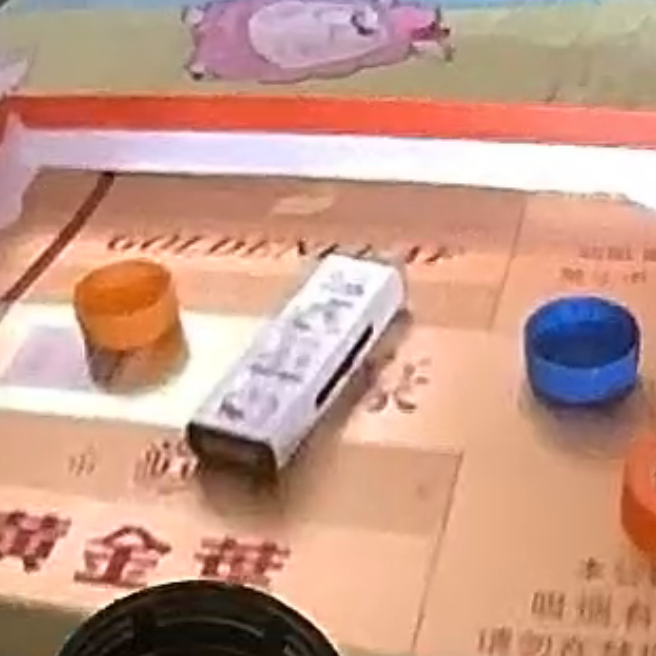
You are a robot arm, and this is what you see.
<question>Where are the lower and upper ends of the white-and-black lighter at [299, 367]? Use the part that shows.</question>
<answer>[211, 475] and [386, 259]</answer>
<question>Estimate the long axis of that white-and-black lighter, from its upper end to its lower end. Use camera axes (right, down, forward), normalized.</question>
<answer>[-0.47, 0.58, -0.66]</answer>
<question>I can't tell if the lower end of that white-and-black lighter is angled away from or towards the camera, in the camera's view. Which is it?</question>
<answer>towards</answer>
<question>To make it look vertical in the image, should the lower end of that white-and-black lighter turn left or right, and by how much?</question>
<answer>turn it 39 deg right</answer>
